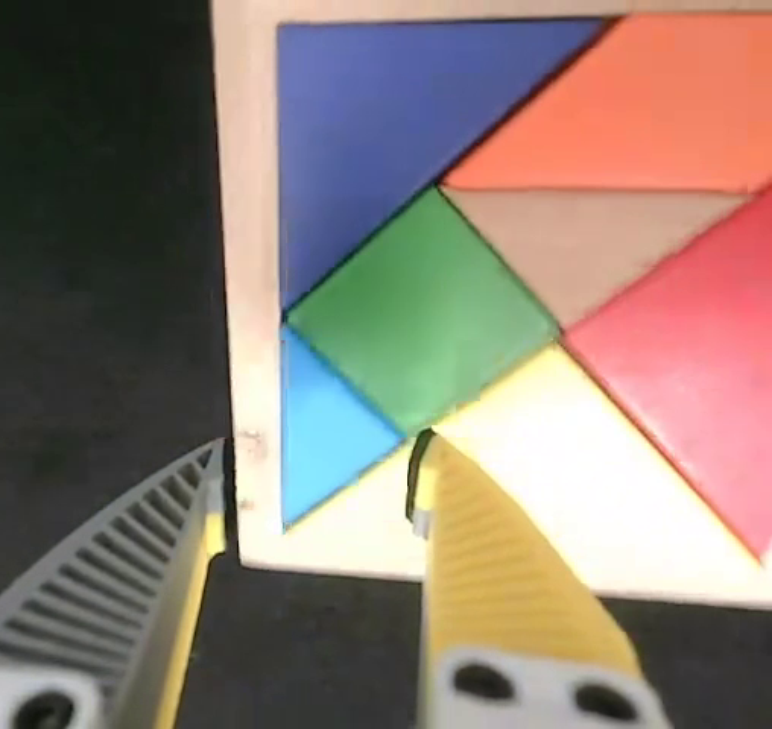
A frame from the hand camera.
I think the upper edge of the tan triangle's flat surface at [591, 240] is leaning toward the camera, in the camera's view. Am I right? Yep.
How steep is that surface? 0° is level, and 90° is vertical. 1 degree.
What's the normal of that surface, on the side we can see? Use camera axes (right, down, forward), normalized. [0.00, 0.45, -0.89]
